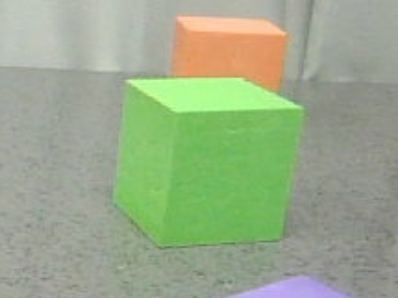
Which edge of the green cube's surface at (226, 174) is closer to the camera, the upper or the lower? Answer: upper
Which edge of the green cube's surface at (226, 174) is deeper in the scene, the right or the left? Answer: right
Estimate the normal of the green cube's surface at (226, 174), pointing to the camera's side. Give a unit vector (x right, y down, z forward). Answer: (0.42, 0.28, -0.86)
